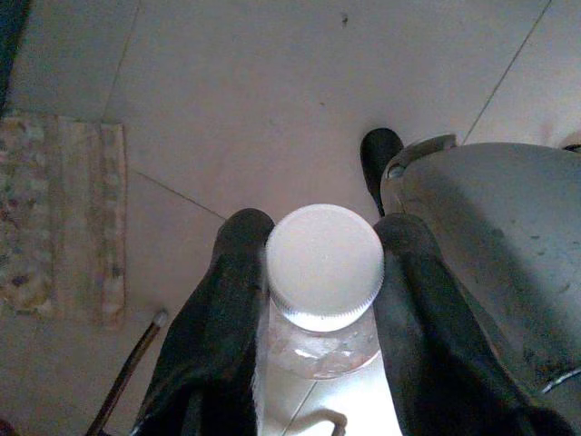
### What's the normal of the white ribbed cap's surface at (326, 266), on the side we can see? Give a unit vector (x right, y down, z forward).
x=0.01, y=-0.36, z=-0.93

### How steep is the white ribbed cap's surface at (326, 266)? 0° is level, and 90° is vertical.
34°

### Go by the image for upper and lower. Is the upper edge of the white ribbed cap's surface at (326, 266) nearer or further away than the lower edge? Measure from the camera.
further away

